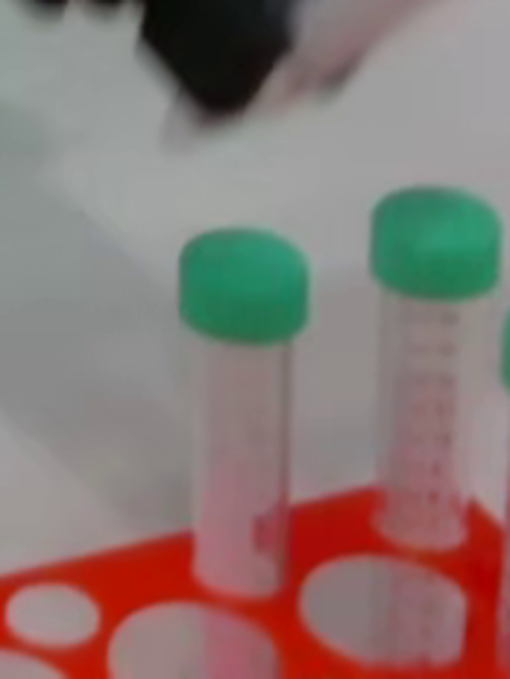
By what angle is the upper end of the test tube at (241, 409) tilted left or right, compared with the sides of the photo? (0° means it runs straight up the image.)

right by 1°

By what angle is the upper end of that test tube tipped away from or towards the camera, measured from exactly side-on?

towards the camera by 40°

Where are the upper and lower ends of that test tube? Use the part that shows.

(246, 229) and (236, 597)

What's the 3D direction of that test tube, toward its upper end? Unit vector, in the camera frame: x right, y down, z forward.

[0.05, -0.79, -0.61]

